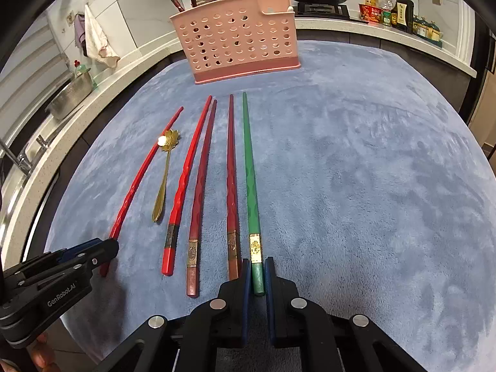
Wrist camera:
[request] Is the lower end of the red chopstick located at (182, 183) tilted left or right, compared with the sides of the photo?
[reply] Left.
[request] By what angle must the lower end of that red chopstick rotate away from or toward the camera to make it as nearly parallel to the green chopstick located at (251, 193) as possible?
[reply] Turn it toward the camera by 3 degrees.
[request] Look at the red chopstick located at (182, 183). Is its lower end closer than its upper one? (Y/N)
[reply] Y
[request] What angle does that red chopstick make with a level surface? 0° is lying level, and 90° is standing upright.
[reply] 0 degrees.
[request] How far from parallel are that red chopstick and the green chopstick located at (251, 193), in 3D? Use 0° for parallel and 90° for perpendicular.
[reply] 4 degrees.
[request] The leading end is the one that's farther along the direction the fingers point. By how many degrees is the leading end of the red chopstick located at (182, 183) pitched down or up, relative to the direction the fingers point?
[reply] Up by 47 degrees.
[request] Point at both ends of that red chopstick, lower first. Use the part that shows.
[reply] (166, 275) and (211, 95)
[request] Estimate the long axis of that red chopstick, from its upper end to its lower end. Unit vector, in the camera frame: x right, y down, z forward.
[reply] (-0.02, 0.80, -0.60)
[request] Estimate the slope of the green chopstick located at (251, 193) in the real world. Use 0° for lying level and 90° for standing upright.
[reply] 1 degree.
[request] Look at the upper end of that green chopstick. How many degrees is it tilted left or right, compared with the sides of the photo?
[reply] Left by 4 degrees.
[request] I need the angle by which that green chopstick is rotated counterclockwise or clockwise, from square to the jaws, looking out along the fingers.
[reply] Counterclockwise by 6 degrees.
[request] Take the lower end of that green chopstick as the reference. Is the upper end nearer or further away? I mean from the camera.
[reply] Further away.
